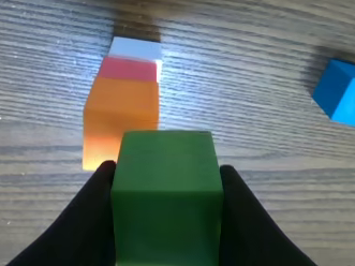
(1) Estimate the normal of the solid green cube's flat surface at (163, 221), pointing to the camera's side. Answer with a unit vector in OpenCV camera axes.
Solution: [0.04, 0.42, -0.91]
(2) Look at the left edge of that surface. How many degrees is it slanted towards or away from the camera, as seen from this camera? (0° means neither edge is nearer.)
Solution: 0°
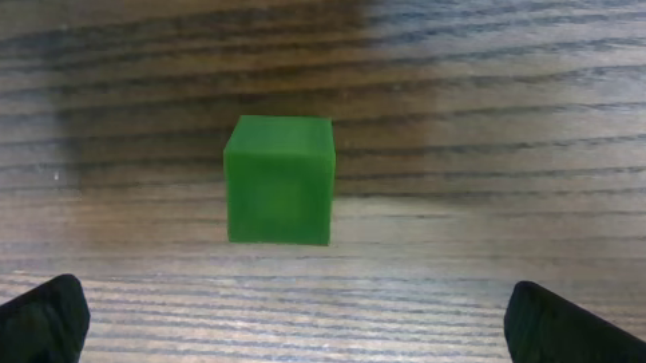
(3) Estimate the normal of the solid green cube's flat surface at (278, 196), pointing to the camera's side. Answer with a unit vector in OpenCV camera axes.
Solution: [0.01, 0.40, -0.92]
